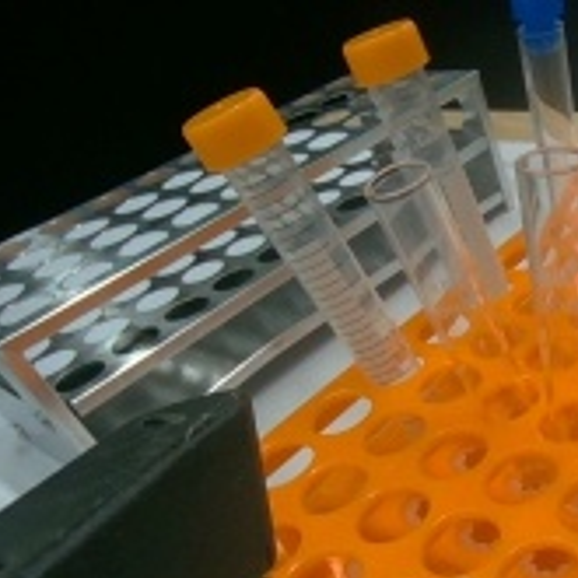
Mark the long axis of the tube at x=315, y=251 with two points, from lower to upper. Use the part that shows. x=400, y=381 and x=219, y=102
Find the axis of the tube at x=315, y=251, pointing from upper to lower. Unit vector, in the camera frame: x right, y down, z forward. (0.50, 0.77, 0.39)
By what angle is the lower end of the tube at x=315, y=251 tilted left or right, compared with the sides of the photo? Right by 33 degrees.
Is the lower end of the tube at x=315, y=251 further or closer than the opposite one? Further.
